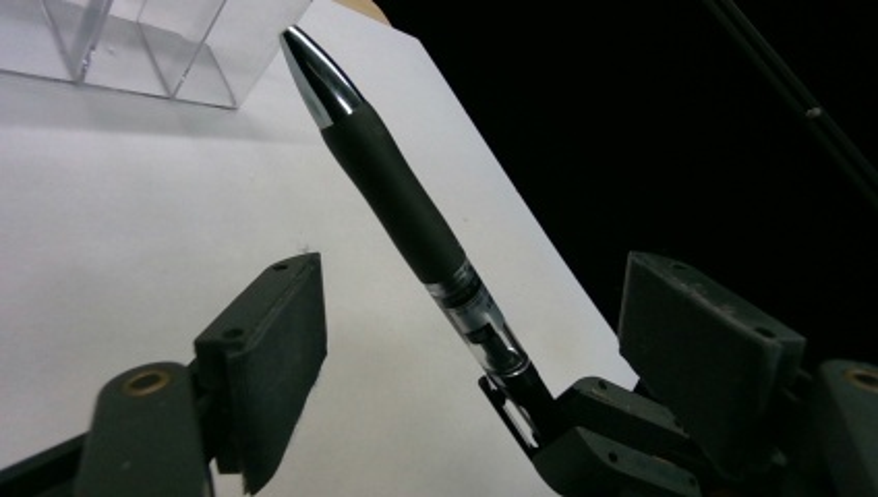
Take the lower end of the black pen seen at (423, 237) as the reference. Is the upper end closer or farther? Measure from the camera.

Closer.

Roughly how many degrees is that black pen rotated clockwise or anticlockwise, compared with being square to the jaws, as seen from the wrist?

29° anticlockwise.

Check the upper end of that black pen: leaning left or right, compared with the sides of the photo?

Left.

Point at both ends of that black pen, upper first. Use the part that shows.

(288, 28) and (553, 437)

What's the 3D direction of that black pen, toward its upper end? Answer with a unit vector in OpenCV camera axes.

[-0.47, -0.74, -0.48]

